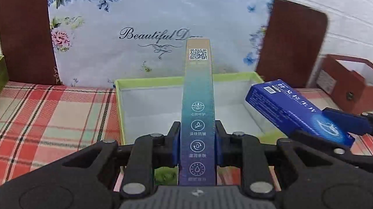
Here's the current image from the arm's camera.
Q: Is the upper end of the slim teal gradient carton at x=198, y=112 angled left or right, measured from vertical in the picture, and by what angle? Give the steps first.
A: Ends: upper x=200, y=38; lower x=197, y=185
Result: 1 degree right
